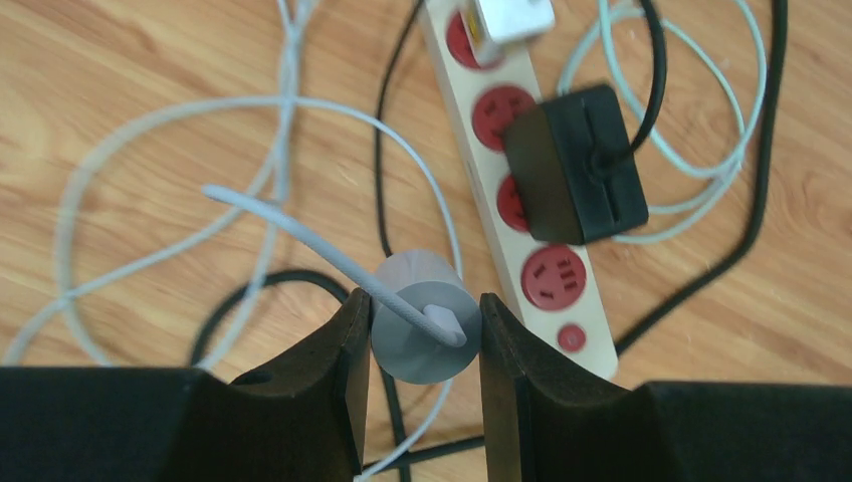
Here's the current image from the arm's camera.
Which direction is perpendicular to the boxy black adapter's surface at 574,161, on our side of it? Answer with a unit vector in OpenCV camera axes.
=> (0.03, 0.07, -1.00)
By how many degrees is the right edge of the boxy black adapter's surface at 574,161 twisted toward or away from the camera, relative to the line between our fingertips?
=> away from the camera by 3°
